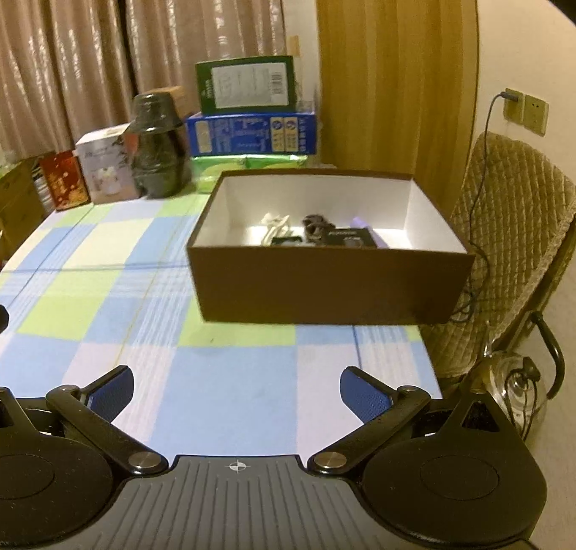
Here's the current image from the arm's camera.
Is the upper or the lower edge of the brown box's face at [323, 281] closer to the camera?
Upper.
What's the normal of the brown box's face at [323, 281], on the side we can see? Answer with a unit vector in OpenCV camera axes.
[-0.01, 0.62, -0.78]
